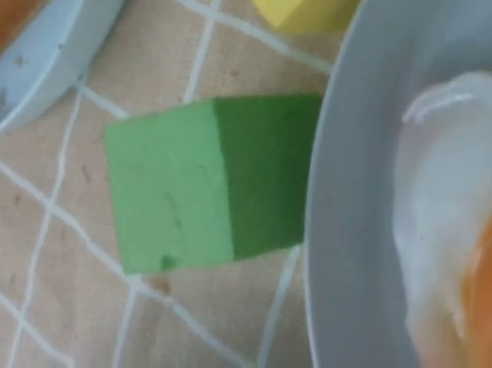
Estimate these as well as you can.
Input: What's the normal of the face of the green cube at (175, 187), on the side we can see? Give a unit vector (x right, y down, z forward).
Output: x=-0.70, y=0.03, z=-0.72
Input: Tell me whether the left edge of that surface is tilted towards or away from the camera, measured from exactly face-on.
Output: away from the camera
